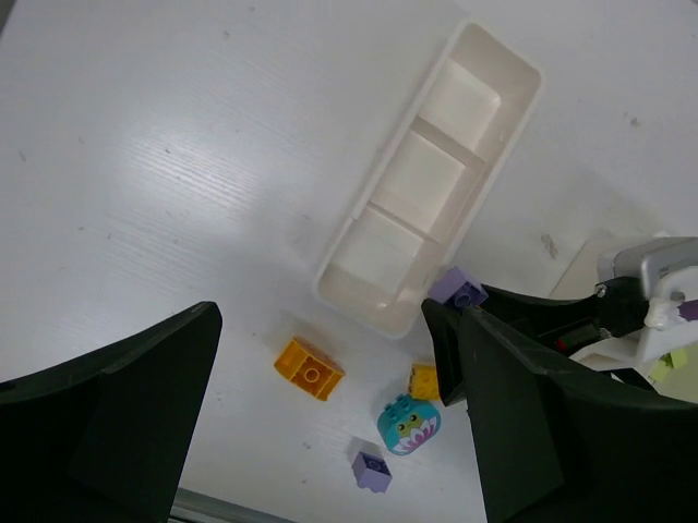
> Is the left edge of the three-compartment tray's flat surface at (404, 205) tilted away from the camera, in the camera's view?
Nope.
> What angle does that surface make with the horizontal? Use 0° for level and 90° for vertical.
1°.
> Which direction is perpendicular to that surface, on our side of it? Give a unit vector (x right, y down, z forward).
[0.19, 0.14, -0.97]
